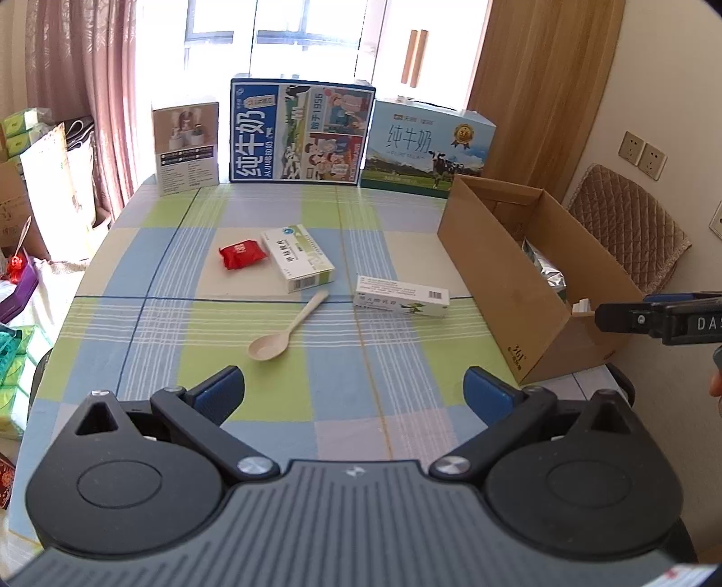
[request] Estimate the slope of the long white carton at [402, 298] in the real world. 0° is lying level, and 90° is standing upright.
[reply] 2°
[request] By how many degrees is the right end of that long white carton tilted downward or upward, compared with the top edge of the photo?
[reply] 8° down
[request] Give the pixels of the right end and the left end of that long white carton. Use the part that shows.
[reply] [449, 304] and [354, 291]
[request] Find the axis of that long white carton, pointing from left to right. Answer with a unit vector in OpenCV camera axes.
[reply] (0.99, 0.14, 0.04)
